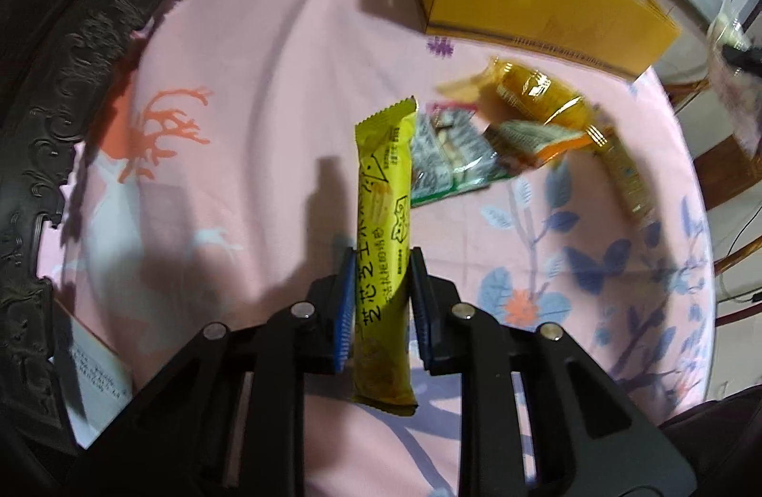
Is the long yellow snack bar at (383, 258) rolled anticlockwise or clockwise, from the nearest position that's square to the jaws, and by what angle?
1 degree clockwise
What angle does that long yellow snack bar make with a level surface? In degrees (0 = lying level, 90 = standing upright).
8 degrees
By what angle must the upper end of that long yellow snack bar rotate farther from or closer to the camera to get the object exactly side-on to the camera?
0 degrees
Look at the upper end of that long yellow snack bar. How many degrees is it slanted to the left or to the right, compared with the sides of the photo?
1 degree right
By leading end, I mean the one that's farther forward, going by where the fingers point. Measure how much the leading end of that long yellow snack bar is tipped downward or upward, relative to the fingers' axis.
60 degrees up
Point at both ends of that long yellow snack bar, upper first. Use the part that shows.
(386, 97) and (379, 415)
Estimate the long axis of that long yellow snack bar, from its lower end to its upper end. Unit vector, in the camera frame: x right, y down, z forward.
[0.02, -1.00, 0.03]
